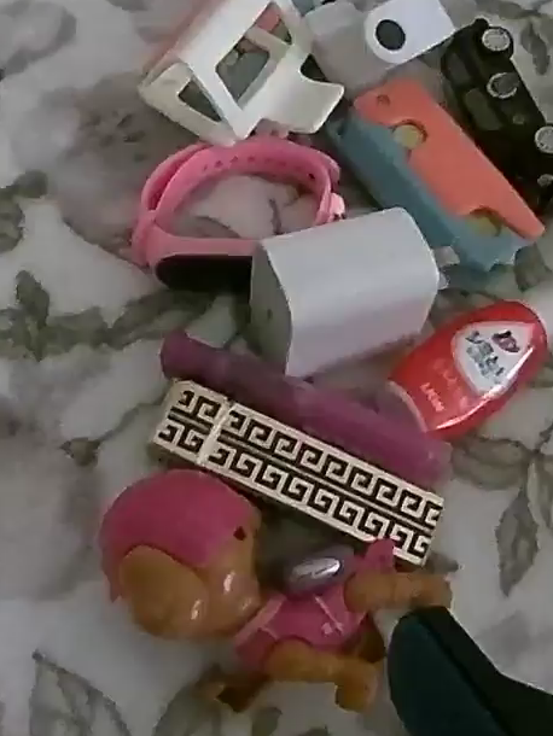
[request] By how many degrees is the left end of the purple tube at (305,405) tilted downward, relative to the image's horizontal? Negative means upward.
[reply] -23
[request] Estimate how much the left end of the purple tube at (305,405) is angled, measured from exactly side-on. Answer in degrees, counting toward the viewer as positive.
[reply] 0
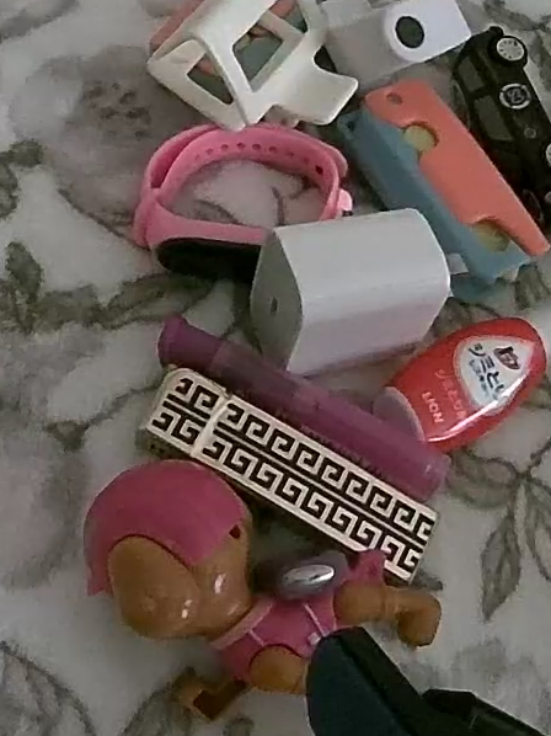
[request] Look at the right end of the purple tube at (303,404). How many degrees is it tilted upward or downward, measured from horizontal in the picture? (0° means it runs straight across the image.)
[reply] 29° down
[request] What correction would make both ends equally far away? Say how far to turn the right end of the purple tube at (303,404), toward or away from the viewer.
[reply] Turn it 3° toward the viewer
